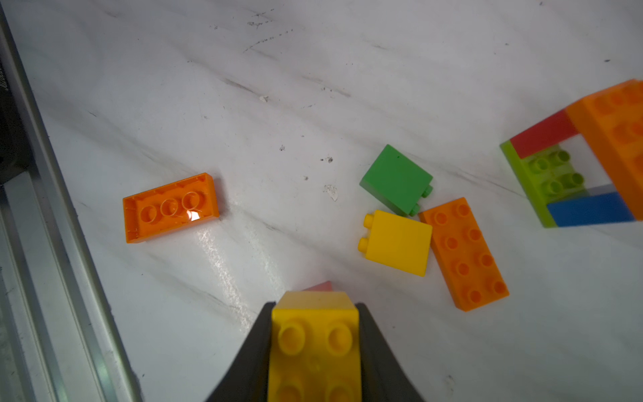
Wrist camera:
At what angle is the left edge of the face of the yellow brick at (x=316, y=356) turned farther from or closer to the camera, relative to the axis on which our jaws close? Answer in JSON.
{"direction": "none", "degrees": 0}
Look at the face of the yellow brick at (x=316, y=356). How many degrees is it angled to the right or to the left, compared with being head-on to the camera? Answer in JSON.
{"direction": "right", "degrees": 1}
